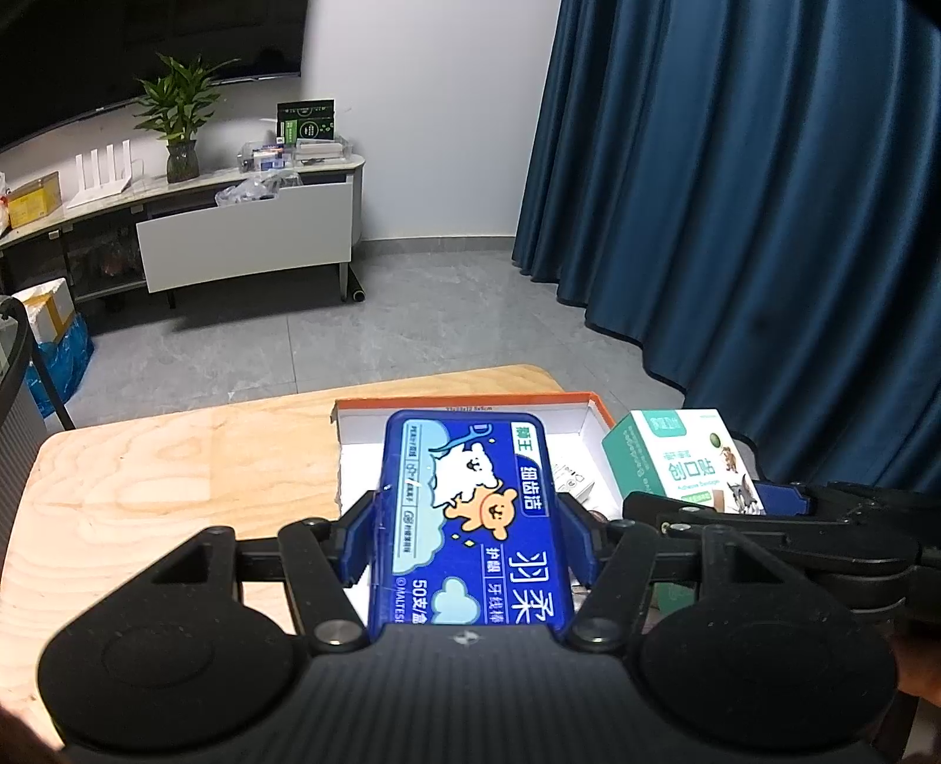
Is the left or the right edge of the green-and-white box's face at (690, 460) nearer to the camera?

left

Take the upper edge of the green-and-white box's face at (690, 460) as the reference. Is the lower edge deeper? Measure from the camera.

no

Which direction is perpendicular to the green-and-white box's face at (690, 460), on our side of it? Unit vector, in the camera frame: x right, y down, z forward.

[0.26, -0.64, -0.72]

